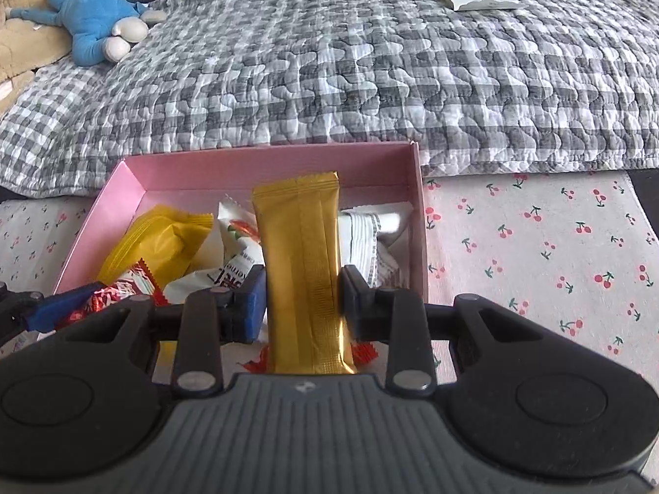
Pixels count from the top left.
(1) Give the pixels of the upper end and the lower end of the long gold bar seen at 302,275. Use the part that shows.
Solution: 297,173 and 307,377
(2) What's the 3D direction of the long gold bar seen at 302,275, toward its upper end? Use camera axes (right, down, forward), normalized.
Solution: (-0.07, -0.97, 0.22)
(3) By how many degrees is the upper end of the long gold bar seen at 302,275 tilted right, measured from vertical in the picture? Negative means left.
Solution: -3
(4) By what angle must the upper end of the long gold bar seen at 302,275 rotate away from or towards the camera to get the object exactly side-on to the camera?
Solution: Turn it towards the camera by 9 deg
